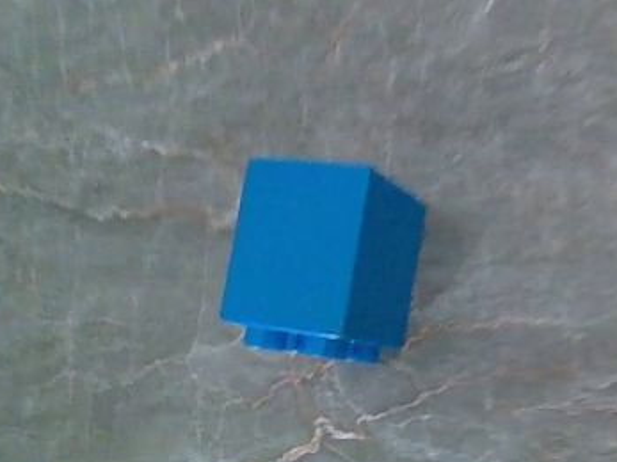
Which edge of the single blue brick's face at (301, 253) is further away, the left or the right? the left edge
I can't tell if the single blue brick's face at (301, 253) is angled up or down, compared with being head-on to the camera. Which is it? up
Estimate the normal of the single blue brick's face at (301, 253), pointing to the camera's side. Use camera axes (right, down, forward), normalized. [-0.52, -0.23, -0.82]
